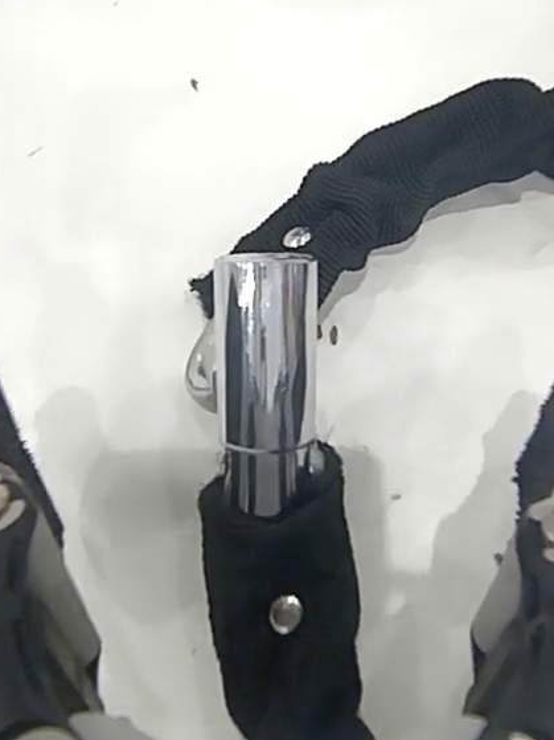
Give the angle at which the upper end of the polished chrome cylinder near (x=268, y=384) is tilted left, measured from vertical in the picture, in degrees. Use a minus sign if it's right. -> -1
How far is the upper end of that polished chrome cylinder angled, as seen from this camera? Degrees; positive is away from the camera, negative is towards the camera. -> -7
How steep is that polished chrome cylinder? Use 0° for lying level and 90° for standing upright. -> 18°
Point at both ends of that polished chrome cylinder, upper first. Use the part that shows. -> (x=269, y=254) and (x=267, y=515)
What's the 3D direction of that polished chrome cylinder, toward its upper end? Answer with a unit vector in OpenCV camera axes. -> (0.01, -1.00, -0.09)
